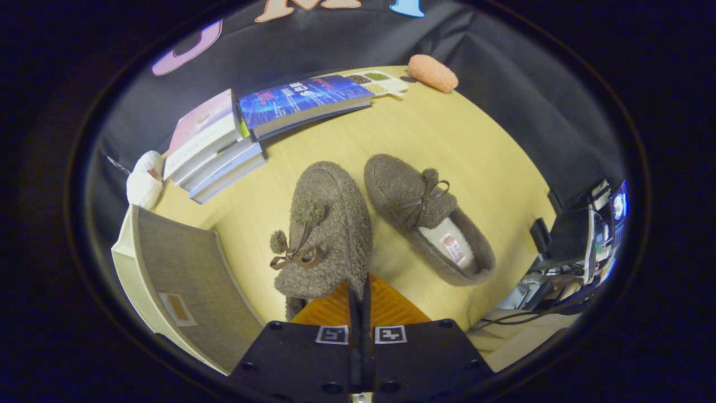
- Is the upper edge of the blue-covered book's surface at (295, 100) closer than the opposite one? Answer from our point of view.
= Nope.
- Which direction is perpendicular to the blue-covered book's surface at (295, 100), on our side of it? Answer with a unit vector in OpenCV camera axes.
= [0.14, -0.43, -0.89]
